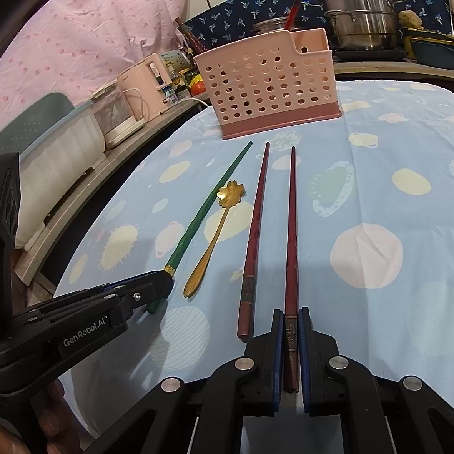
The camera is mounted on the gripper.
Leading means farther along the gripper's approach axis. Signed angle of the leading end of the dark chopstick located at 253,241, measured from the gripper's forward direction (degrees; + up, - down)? 36
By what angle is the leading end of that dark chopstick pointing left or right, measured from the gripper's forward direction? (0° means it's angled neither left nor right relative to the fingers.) Left by 1 degree.
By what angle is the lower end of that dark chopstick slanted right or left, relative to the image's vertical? Left by 7 degrees.
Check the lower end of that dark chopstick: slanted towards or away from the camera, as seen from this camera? Towards.
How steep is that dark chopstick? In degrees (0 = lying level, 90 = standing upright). 1 degree.
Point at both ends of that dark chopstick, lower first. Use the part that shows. 244,341 and 268,142
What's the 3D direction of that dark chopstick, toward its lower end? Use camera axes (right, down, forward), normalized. x=-0.16, y=0.69, z=-0.71
